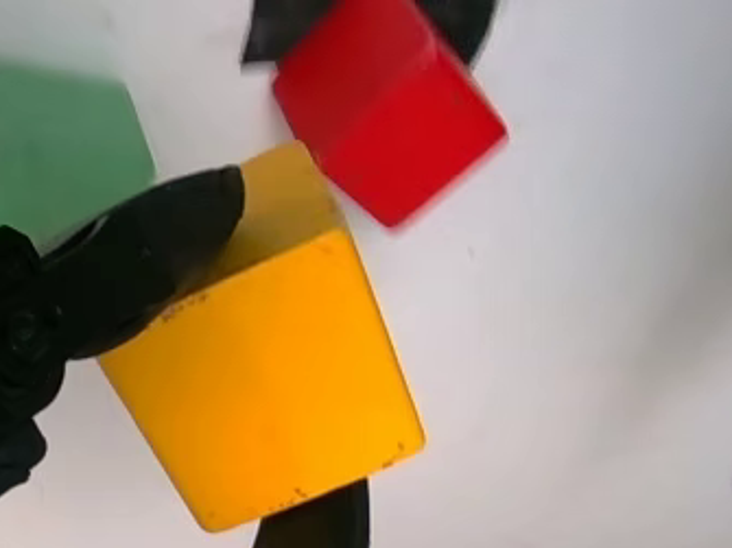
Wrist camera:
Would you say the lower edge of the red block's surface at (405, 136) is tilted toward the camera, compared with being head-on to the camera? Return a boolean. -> false
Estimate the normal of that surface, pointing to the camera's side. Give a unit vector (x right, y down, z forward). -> x=0.33, y=0.67, z=-0.67
